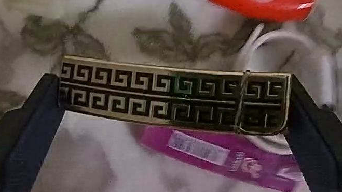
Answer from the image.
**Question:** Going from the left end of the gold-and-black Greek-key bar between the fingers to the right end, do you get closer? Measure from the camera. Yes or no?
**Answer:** yes

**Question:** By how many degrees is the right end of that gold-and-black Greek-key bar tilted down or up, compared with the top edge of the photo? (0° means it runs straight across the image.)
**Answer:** 7° down

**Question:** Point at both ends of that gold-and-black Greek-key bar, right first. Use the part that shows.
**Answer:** (x=298, y=109) and (x=57, y=80)

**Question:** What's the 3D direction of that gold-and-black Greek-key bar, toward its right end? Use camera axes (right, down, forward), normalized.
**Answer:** (0.98, 0.12, -0.15)

